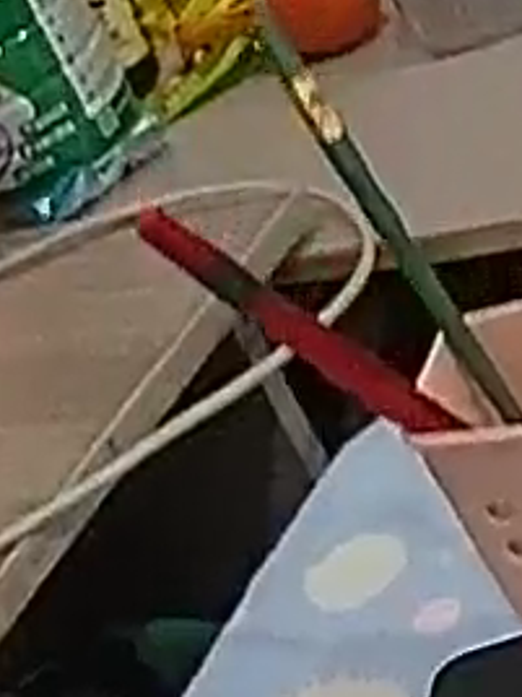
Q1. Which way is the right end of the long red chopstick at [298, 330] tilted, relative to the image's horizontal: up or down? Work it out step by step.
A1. Ends: right [462, 444]; left [136, 213]
Result: down

